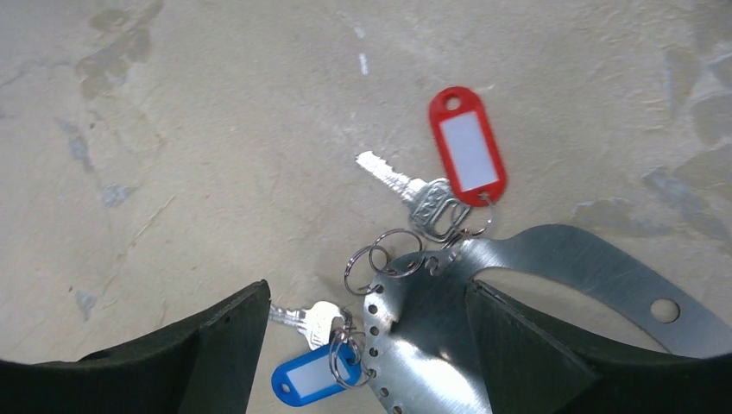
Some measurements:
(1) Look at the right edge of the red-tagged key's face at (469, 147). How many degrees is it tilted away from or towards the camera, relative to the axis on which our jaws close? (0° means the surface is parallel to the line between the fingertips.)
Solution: towards the camera by 17°
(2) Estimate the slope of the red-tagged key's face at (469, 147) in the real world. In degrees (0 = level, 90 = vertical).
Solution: 2°
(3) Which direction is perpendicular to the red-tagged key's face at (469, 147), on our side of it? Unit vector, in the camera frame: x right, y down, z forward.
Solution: (-0.31, 0.00, -0.95)
